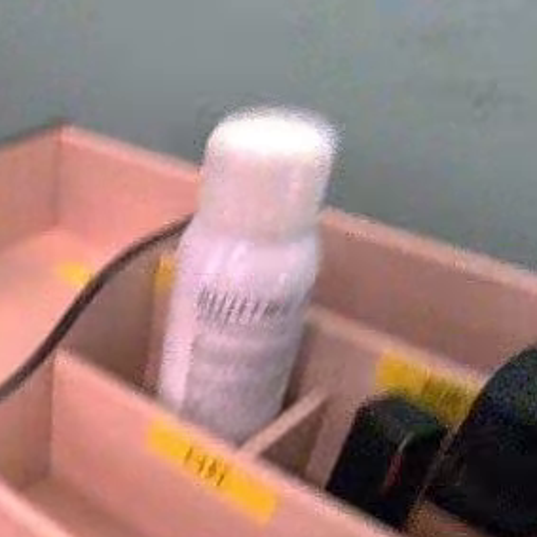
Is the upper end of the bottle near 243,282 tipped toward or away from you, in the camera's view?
toward me
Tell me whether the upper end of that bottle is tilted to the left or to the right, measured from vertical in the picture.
to the right
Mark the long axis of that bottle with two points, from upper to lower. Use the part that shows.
275,108 and 213,439
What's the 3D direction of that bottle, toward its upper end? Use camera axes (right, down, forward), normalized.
(0.15, -0.93, -0.35)
